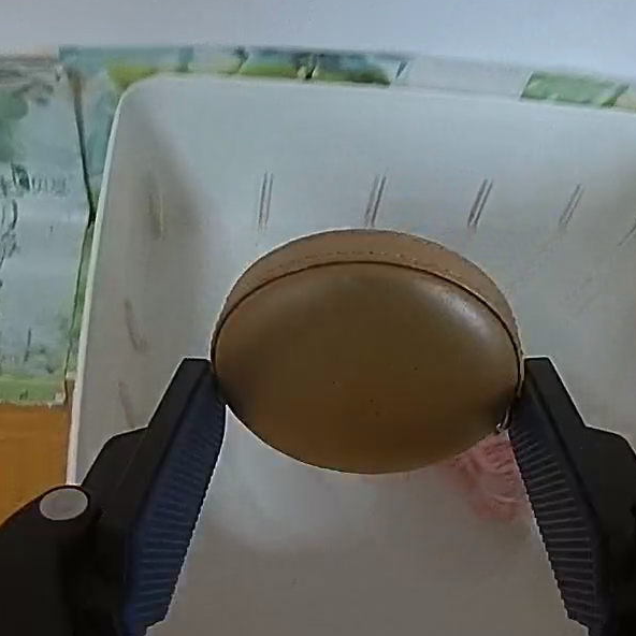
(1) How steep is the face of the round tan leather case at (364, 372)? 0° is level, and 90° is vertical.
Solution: 68 deg
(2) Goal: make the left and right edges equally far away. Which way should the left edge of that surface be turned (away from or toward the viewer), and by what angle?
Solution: 0 deg
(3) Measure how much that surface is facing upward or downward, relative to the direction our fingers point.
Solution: downward by 7 deg
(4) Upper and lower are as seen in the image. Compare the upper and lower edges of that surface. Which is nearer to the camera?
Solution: the upper edge
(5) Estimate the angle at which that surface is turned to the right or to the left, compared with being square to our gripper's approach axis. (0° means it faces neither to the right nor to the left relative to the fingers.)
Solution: to the left by 1 deg
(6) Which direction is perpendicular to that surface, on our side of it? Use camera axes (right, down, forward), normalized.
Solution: (-0.07, 0.53, -0.84)
